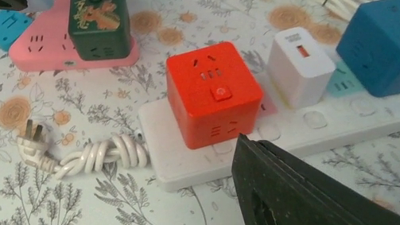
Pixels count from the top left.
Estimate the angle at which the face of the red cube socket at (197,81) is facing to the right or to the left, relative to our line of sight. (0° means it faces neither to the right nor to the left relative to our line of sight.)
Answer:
2 deg right
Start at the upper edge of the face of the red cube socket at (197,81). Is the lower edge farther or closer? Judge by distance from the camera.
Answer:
closer
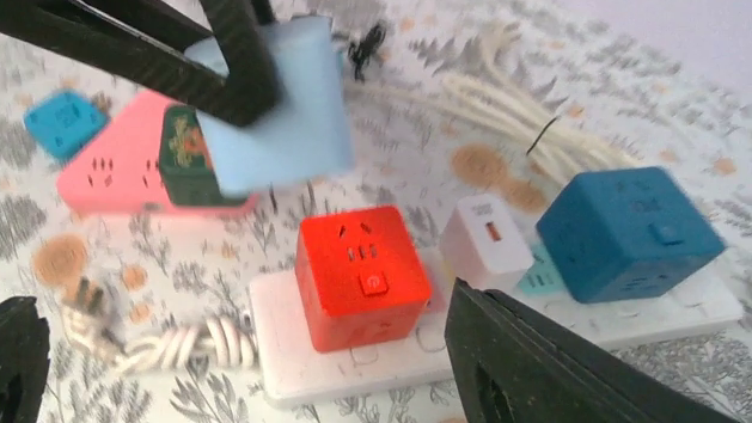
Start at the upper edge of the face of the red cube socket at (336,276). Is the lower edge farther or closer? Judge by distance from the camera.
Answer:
closer
